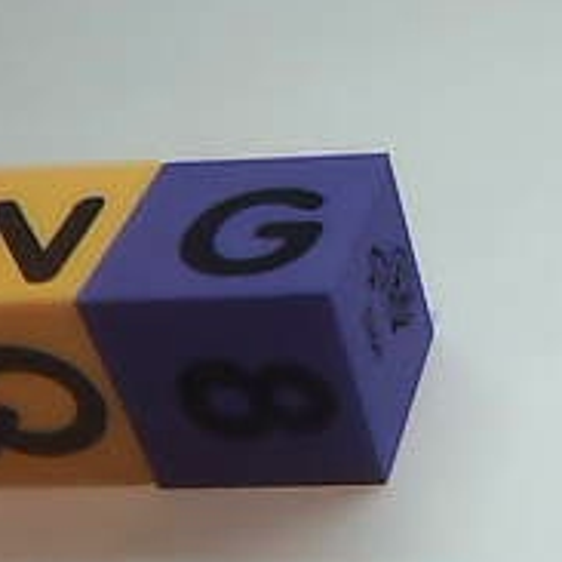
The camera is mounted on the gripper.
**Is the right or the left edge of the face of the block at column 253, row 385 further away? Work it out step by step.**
Normal (right, down, forward): x=-0.27, y=0.59, z=-0.76
Result: left

